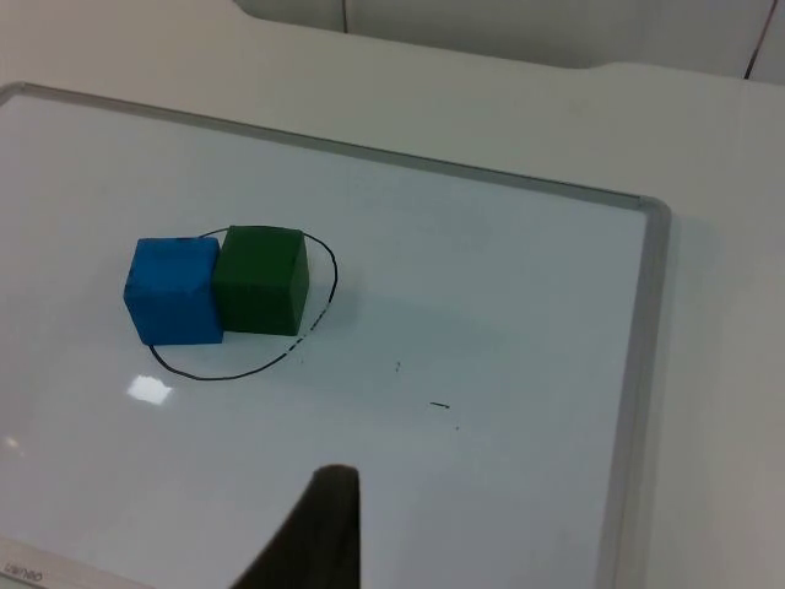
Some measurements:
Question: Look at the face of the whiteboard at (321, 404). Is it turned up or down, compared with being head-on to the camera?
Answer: up

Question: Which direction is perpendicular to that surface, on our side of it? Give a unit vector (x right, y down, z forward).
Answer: x=-0.01, y=-0.68, z=-0.73

